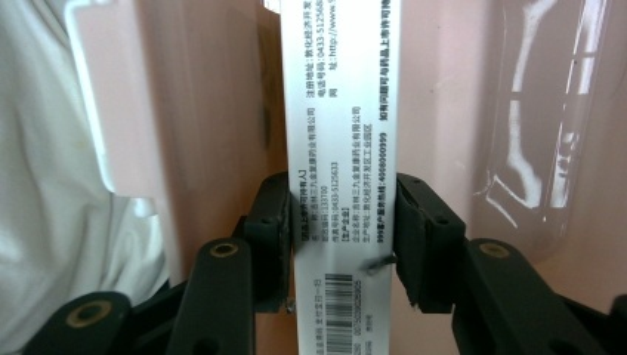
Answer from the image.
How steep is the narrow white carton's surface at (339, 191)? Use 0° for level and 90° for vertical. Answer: 3 degrees
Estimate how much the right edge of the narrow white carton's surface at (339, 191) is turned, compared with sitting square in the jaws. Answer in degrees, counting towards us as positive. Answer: 5
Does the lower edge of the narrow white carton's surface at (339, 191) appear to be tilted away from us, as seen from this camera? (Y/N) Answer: Y
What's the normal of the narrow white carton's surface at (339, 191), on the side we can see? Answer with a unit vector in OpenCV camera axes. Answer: x=-0.08, y=0.24, z=-0.97
